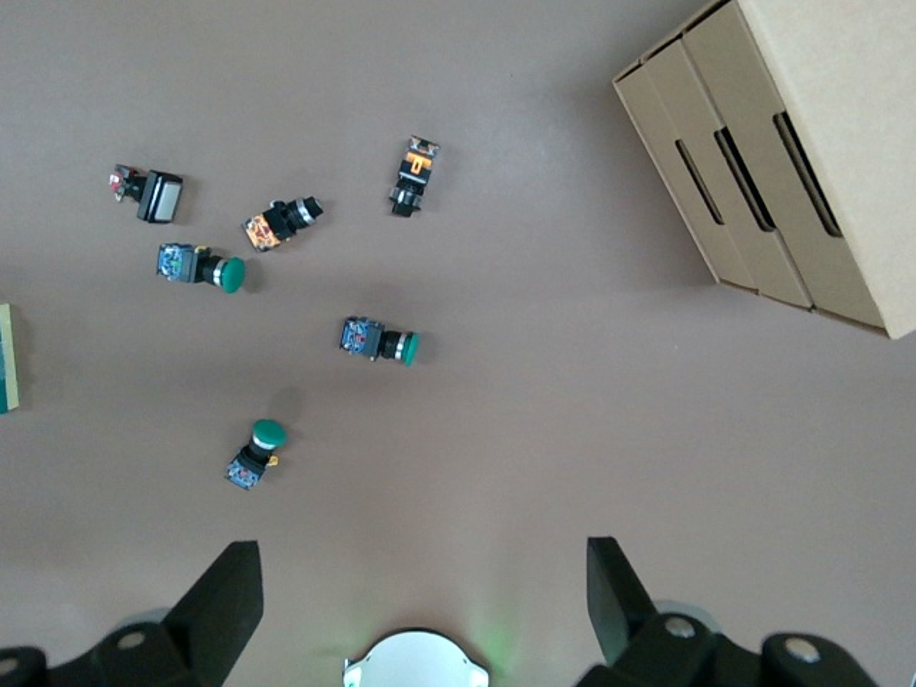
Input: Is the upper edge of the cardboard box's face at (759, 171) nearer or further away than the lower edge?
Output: nearer
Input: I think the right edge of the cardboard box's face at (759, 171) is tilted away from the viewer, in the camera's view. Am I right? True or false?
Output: false
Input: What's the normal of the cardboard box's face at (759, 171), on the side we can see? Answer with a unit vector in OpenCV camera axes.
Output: x=-0.84, y=0.53, z=0.13
